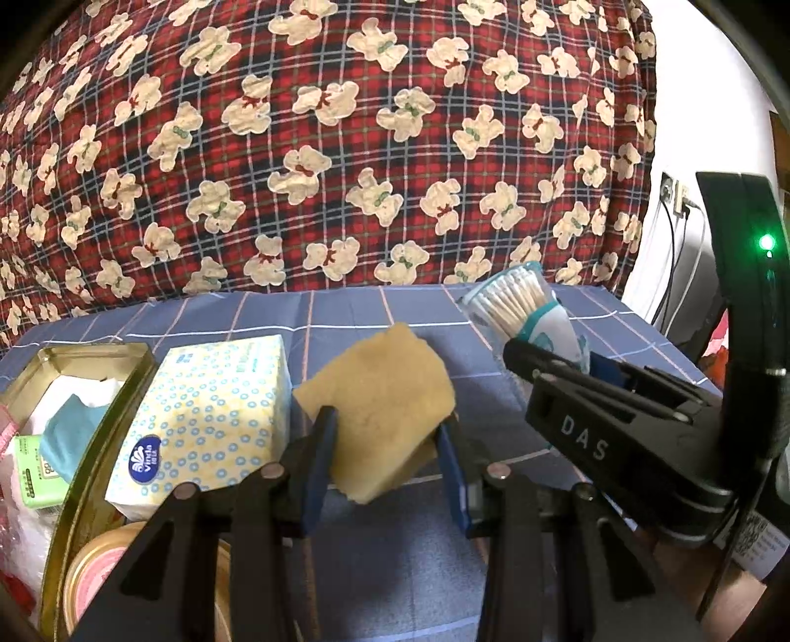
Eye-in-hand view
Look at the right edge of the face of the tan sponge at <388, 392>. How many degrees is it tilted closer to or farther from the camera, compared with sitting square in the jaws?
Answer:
12 deg closer to the camera
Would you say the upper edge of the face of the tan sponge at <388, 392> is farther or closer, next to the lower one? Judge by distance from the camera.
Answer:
farther
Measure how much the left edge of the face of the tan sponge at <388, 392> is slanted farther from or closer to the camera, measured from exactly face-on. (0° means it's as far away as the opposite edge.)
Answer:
12 deg farther from the camera
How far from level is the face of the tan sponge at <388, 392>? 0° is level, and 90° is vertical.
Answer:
21 deg
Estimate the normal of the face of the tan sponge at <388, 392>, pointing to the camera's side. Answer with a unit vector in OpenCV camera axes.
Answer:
[-0.17, -0.70, -0.69]
